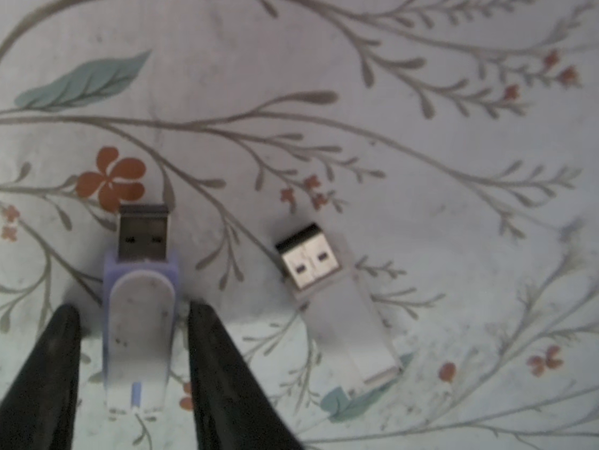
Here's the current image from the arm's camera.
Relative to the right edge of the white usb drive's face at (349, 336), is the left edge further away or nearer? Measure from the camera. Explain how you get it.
Normal (right, down, forward): (0.42, 0.55, -0.72)
Result: nearer

